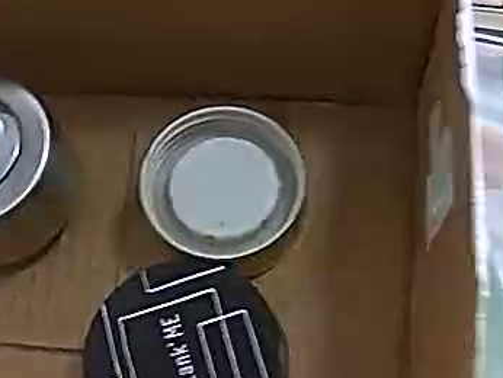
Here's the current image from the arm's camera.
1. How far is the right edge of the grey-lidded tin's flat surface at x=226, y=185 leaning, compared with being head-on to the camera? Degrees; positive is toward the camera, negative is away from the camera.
4
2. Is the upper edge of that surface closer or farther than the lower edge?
Farther.
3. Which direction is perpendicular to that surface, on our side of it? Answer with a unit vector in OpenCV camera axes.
(-0.04, -0.35, -0.94)
